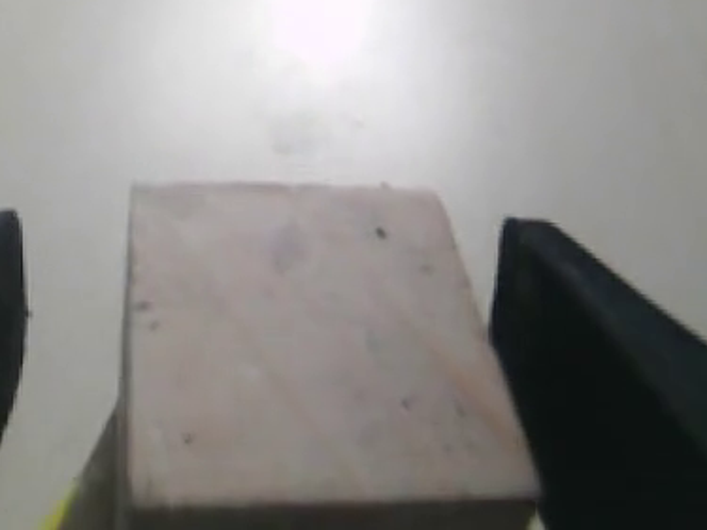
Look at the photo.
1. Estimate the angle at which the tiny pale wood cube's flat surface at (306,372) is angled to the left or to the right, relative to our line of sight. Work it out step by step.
Normal (right, down, forward): (0.19, -0.66, -0.72)
Result: right by 11°
